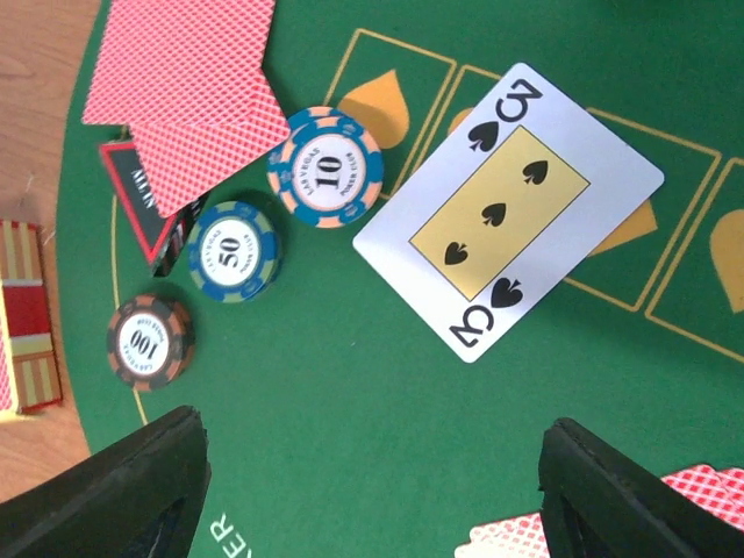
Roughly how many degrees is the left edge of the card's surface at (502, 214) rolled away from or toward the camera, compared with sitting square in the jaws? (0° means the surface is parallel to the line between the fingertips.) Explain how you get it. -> Normal (right, down, forward): x=-0.29, y=-0.02, z=-0.96
Line between the fingertips: x=1.00, y=0.01, z=-0.02
Result: away by 16 degrees
